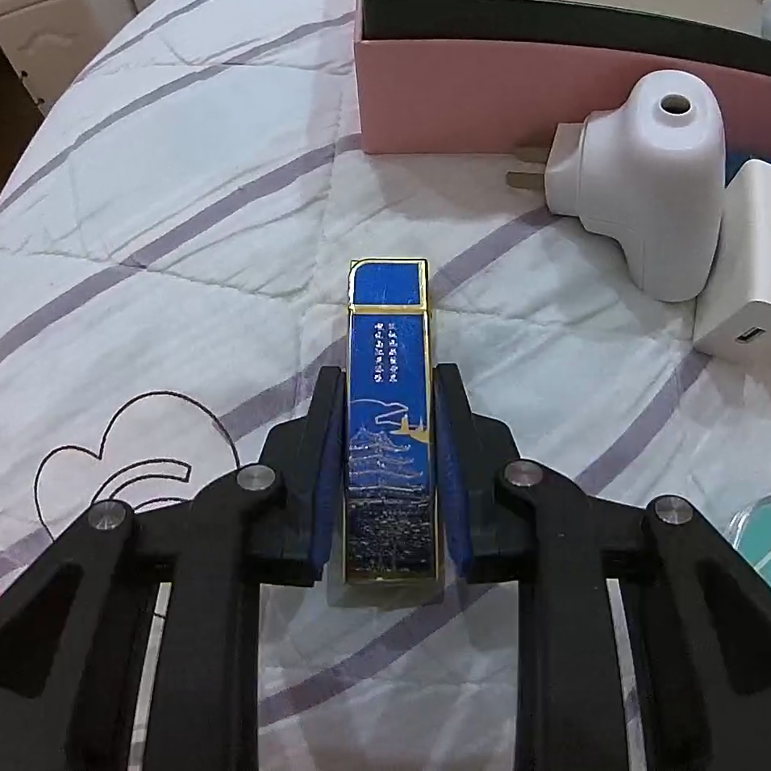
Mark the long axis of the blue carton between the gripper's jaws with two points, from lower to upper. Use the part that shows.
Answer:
column 396, row 582 and column 382, row 259
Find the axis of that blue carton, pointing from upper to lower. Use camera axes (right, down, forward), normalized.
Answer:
(0.04, 0.97, -0.23)
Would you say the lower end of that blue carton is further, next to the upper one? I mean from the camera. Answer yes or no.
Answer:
no
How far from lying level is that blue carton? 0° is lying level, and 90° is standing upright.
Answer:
2 degrees
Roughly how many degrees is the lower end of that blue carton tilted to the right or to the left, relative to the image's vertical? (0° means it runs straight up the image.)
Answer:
2 degrees to the right
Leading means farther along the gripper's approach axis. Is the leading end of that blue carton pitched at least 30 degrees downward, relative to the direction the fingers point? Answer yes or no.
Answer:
no
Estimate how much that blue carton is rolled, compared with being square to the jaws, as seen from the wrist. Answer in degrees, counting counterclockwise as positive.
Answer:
3
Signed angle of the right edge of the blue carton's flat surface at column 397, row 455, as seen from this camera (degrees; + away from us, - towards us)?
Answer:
2
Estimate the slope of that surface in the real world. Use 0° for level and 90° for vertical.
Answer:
3 degrees
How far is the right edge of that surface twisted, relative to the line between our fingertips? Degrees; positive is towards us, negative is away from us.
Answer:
1
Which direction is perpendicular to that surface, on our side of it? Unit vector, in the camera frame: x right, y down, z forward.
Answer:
(0.01, -0.22, -0.97)
